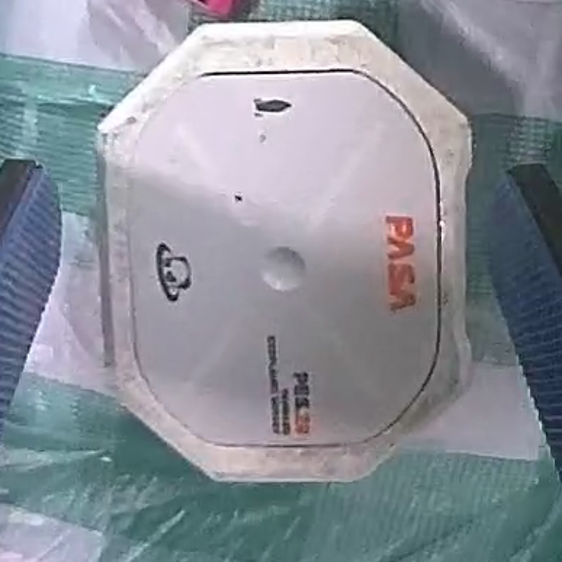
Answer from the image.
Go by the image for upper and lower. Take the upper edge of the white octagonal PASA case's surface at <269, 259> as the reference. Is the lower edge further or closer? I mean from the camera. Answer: Further
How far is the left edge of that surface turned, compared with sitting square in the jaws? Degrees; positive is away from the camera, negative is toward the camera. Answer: 3
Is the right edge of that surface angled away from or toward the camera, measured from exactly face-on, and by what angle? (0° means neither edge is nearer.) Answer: 3° toward
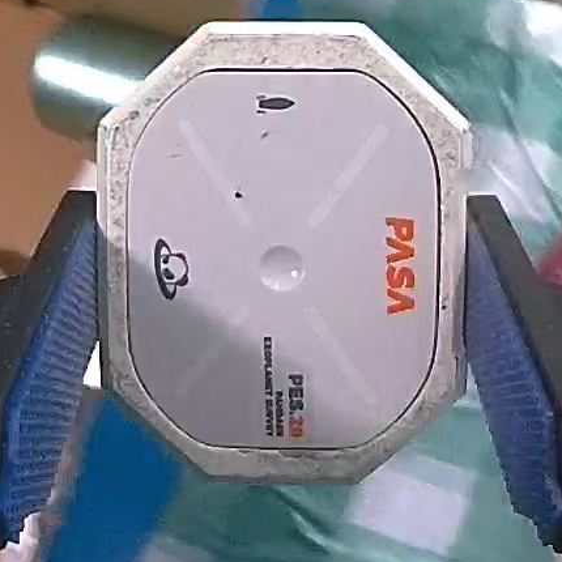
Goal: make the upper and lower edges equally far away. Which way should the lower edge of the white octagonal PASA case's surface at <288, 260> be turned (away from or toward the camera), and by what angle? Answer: Turn it 4° toward the camera
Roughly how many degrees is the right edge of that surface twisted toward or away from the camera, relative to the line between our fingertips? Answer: 3° toward
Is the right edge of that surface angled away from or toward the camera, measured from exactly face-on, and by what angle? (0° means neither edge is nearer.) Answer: 2° toward
